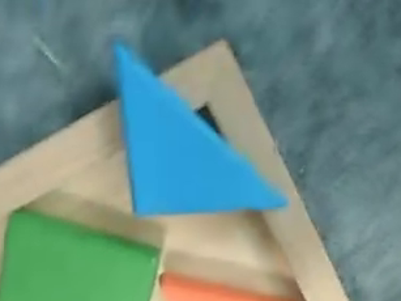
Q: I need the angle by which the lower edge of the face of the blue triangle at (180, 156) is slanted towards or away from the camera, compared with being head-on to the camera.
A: away from the camera by 4 degrees
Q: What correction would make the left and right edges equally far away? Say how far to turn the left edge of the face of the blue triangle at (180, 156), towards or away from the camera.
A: turn it towards the camera by 4 degrees
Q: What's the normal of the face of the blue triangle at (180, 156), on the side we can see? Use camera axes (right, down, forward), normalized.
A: x=-0.03, y=0.06, z=-1.00
